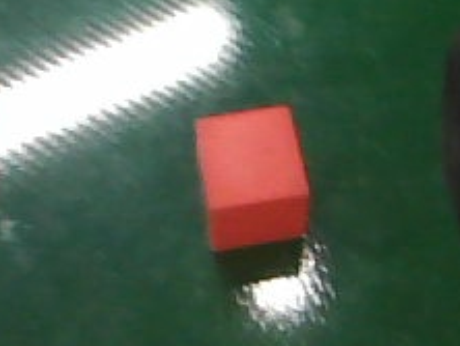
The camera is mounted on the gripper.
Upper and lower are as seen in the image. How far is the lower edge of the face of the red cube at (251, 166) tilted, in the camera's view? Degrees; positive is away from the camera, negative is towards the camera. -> -28
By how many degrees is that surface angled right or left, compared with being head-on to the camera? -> 0°
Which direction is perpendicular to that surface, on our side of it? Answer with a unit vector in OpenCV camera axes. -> [-0.02, -0.47, -0.88]
